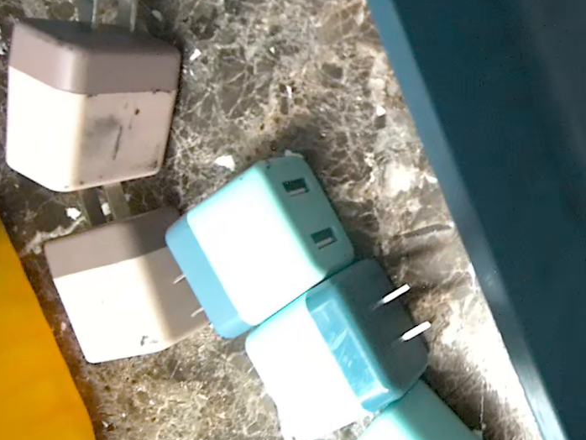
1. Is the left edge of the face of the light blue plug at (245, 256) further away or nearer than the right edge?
further away
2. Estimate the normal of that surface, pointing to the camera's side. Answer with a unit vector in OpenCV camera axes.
(-0.53, 0.20, -0.83)
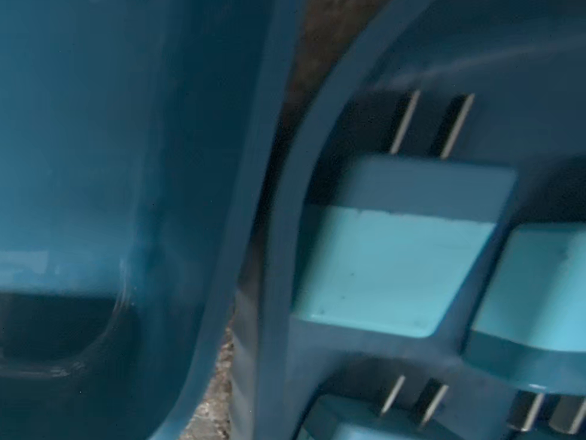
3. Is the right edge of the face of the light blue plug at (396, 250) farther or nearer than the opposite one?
farther
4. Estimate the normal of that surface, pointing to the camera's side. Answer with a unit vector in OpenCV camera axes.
(0.40, 0.12, -0.91)
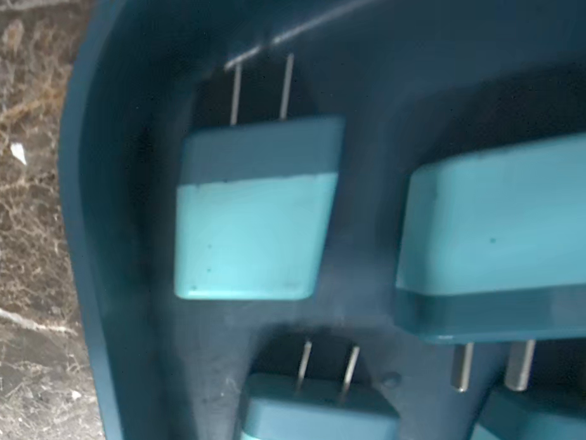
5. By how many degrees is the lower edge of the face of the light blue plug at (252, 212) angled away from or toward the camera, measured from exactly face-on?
3° away
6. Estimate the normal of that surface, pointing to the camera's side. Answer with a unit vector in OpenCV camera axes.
(0.15, 0.08, -0.99)
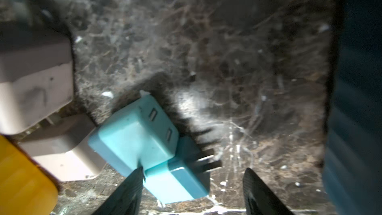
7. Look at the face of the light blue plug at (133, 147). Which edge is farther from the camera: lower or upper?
lower
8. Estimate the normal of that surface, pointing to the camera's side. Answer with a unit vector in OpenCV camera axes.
(-0.03, 0.49, -0.87)
